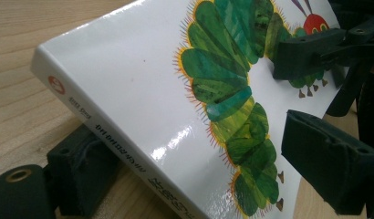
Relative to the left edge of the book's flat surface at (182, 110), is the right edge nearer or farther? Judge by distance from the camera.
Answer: Farther.
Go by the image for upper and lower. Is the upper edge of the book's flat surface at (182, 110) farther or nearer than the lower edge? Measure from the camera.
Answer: Farther.
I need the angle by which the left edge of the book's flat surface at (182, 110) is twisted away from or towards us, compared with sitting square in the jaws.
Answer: Towards us by 31 degrees.
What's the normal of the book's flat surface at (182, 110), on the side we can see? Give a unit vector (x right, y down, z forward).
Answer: x=0.53, y=-0.16, z=-0.83
